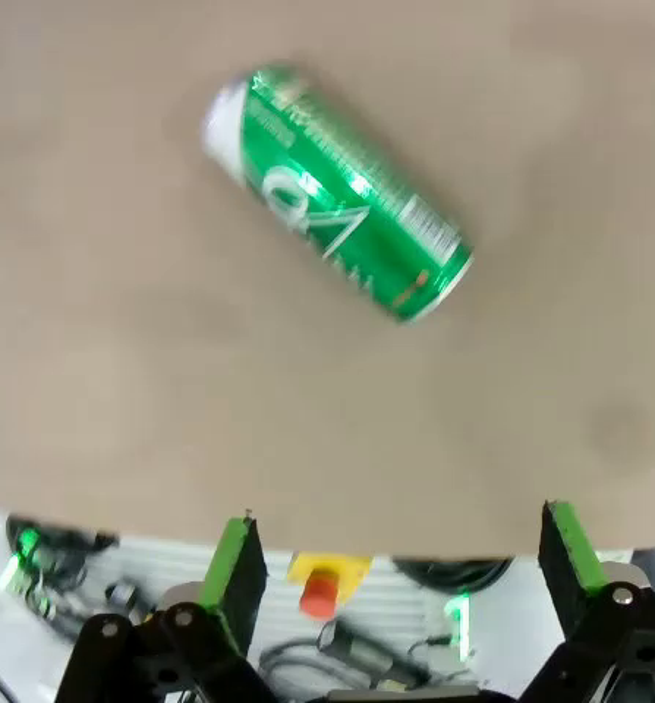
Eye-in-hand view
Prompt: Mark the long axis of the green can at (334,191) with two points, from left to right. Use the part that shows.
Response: (222,89) and (444,296)

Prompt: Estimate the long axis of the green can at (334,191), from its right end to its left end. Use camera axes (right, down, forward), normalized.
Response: x=-0.74, y=-0.65, z=-0.16

